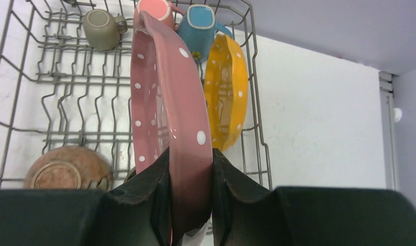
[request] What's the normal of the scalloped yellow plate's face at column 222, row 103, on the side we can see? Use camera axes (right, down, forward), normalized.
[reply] [-0.97, -0.11, -0.21]
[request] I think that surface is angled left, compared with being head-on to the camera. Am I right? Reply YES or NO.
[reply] YES
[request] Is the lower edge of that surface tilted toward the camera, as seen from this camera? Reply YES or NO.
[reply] YES
